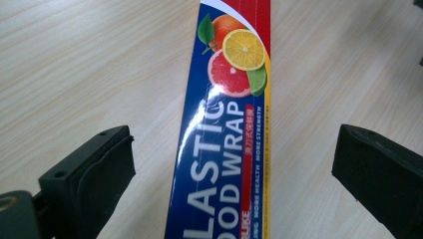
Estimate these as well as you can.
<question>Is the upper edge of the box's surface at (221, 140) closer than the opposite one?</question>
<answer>no</answer>
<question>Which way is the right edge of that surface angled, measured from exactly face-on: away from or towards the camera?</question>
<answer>away</answer>
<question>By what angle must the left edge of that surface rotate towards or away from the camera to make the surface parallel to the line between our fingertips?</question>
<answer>turn it away from the camera by 8°</answer>
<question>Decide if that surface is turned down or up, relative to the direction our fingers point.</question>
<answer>up</answer>
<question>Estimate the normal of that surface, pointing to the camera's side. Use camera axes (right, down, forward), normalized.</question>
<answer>(0.14, -0.33, -0.93)</answer>
